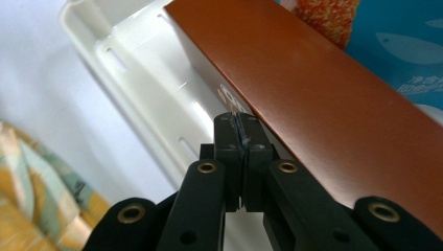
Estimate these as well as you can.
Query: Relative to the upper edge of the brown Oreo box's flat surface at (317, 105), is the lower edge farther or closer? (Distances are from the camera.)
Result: closer
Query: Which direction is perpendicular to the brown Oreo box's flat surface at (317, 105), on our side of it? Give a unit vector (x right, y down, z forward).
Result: [-0.08, -0.38, -0.92]
